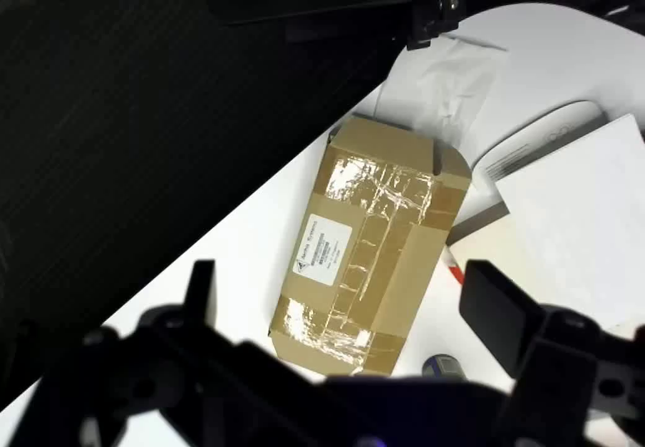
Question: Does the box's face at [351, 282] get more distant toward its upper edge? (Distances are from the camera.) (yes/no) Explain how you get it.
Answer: Normal (right, down, forward): [-0.09, 0.25, -0.96]
Result: No

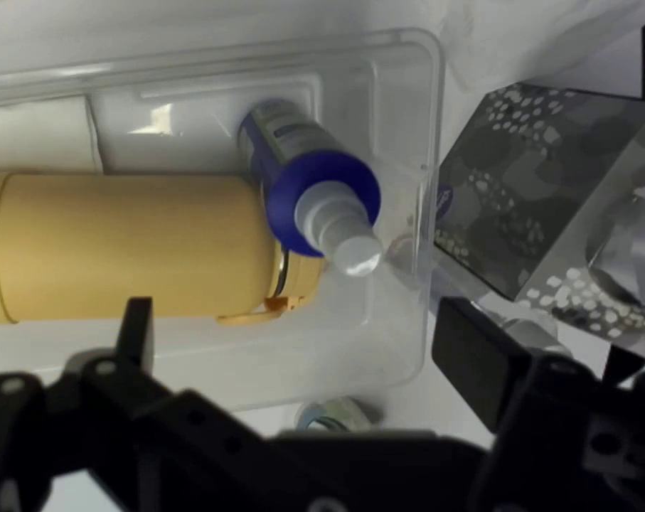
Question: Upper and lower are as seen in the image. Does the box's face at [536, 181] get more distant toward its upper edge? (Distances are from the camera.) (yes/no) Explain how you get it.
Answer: Normal (right, down, forward): [-0.83, -0.35, -0.44]
Result: Yes

